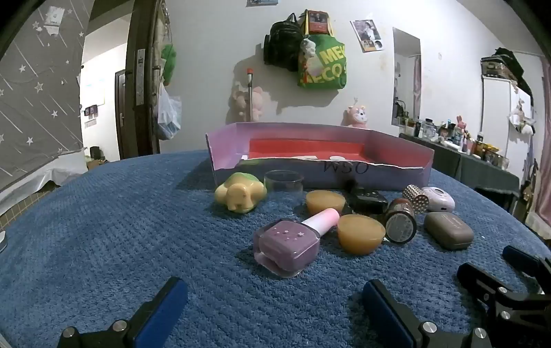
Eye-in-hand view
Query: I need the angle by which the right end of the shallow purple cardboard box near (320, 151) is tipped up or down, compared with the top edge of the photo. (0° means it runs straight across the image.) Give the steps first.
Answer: Ends: right (432, 171); left (205, 145)
Result: 6° down
